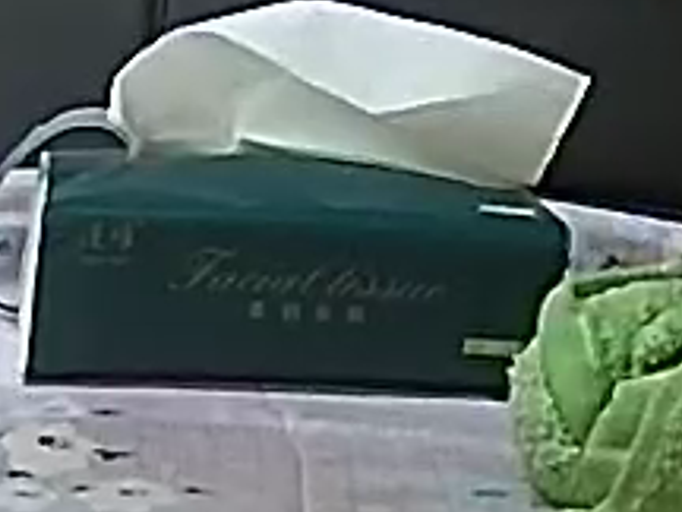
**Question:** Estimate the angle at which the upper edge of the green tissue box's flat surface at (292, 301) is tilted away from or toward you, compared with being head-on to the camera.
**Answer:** 8° toward

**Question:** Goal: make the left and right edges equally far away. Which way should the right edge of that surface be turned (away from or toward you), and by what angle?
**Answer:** Turn it 6° toward me

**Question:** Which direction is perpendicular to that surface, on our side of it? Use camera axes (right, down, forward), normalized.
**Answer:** x=0.13, y=0.11, z=-0.98

